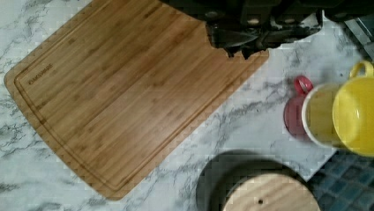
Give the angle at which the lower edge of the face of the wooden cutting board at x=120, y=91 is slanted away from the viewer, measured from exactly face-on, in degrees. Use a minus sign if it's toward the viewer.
-5

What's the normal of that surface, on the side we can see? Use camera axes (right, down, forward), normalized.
x=0.08, y=-0.04, z=-1.00

